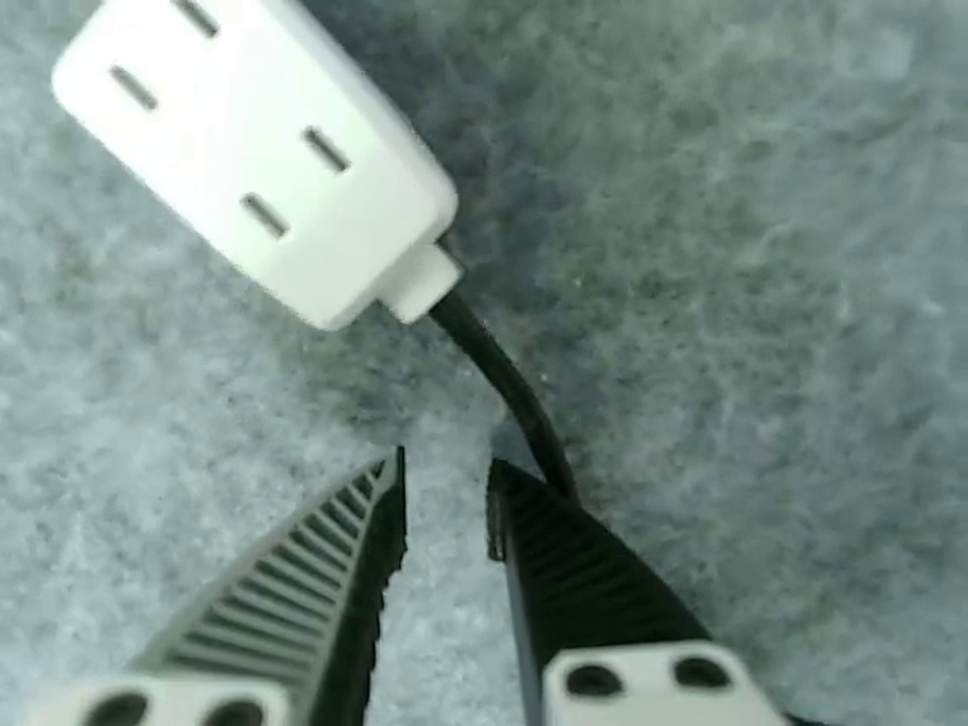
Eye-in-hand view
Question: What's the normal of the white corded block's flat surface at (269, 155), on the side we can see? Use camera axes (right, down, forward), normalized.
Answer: [0.02, 0.34, -0.94]

